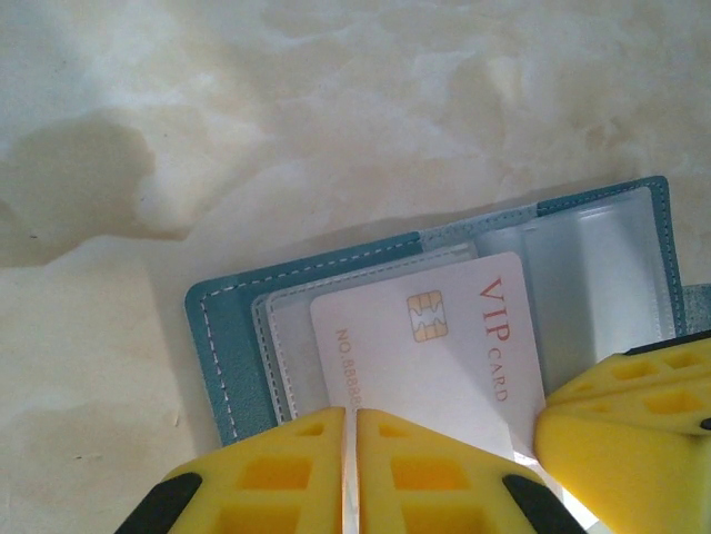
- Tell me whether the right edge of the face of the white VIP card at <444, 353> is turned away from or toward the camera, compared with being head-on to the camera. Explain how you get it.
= Normal (right, down, forward): x=0.27, y=0.05, z=-0.96
Result: Away
